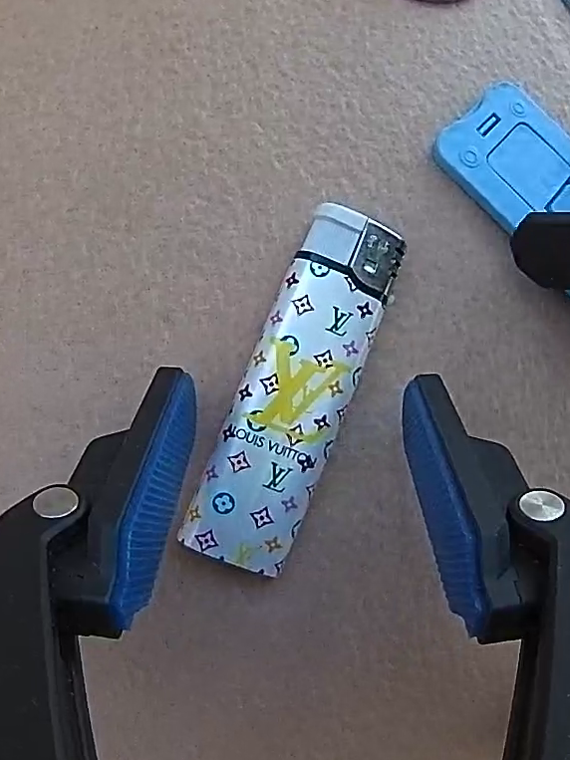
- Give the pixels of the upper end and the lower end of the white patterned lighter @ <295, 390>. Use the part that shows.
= <362, 213> and <226, 564>
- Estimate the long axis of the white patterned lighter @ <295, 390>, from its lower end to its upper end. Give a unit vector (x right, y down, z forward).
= (0.36, -0.93, 0.09)
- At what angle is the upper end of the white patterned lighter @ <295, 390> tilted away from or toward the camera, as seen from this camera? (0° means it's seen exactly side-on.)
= Away by 5°.
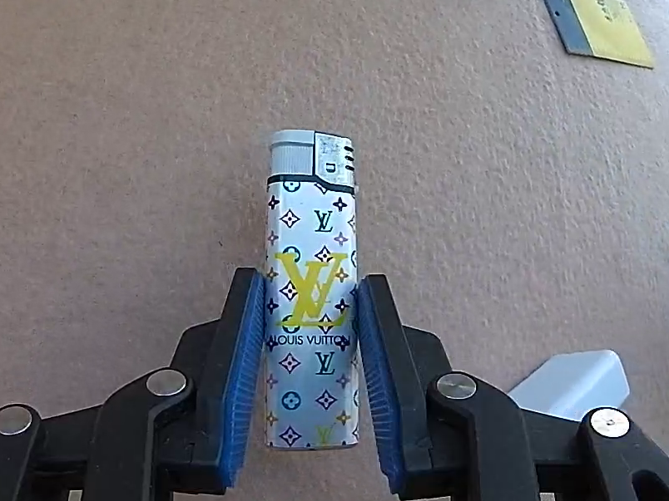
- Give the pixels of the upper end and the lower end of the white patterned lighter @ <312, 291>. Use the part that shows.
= <312, 130> and <312, 451>
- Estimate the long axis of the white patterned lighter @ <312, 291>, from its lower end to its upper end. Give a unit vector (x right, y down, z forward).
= (-0.01, -0.98, 0.19)
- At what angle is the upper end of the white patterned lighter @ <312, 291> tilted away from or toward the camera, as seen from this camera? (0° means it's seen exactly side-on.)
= Away by 7°.
